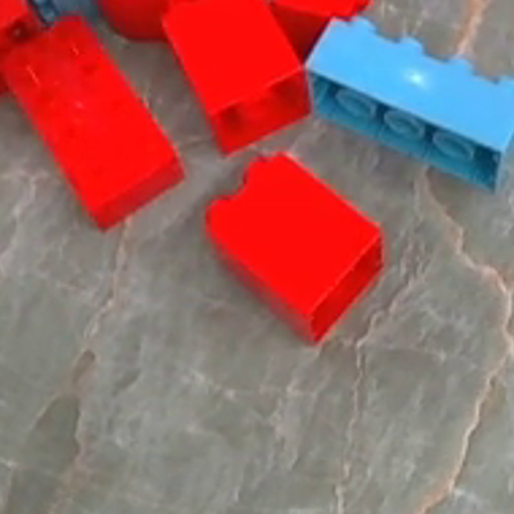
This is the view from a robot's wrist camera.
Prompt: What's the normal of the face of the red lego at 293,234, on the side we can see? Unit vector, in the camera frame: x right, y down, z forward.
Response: [-0.12, -0.31, -0.94]

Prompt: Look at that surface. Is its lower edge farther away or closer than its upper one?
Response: closer

